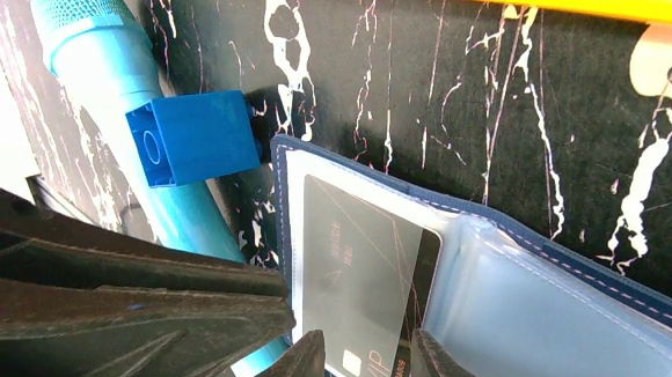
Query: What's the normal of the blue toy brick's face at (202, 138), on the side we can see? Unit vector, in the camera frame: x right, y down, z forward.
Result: [0.66, -0.04, -0.75]
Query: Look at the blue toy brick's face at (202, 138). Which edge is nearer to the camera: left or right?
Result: the left edge
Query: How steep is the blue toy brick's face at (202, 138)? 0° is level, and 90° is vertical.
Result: 88 degrees
